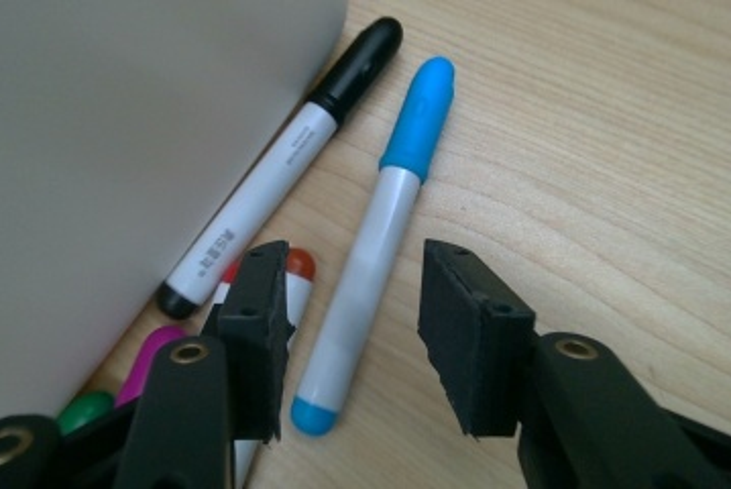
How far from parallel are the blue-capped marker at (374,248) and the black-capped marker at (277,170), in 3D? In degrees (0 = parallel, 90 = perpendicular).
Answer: 16 degrees
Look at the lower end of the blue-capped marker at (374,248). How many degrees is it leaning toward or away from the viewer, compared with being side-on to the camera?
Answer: 15 degrees toward
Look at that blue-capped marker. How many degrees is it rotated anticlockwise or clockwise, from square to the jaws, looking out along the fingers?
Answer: 23 degrees clockwise
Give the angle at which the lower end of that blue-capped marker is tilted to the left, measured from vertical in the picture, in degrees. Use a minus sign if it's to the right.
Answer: 19
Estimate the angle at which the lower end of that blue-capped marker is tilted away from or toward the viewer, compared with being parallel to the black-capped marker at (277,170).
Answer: 1 degree toward
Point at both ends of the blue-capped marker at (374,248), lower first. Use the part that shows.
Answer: (308,434) and (441,57)
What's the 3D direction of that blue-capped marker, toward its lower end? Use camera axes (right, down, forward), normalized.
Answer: x=-0.33, y=0.92, z=-0.22
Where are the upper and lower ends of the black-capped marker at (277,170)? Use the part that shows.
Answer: (396,21) and (165,312)
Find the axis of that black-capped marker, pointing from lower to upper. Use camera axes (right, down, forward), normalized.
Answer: x=0.58, y=-0.79, z=0.20
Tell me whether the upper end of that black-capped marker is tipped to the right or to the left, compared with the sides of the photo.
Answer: right
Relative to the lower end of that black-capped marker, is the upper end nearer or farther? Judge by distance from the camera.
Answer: farther
